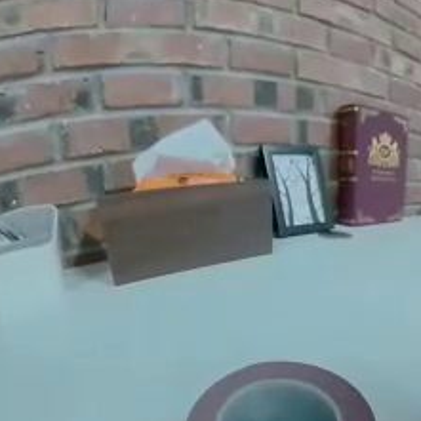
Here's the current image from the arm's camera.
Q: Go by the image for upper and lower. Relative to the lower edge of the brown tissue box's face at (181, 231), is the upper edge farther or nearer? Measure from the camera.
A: Nearer.
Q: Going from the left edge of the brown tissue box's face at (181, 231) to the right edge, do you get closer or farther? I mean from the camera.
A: Farther.
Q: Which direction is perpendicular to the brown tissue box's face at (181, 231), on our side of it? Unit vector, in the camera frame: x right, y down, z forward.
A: [0.32, 0.13, -0.94]
